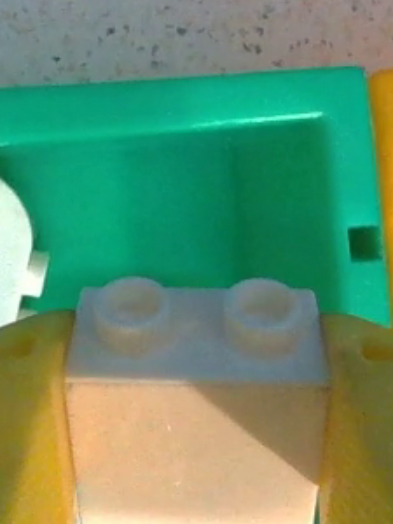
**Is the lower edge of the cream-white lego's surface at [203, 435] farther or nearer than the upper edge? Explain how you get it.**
Normal (right, down, forward): [-0.03, 0.62, -0.79]
Result: Farther

